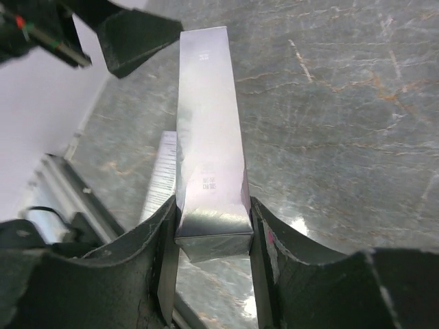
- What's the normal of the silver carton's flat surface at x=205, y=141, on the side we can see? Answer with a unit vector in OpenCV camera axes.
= x=-0.10, y=-0.55, z=-0.83
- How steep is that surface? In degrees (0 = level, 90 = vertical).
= 31°.
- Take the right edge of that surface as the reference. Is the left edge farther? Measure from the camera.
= Yes.
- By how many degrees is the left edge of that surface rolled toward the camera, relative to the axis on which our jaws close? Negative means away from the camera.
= -6
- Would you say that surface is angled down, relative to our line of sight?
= No.
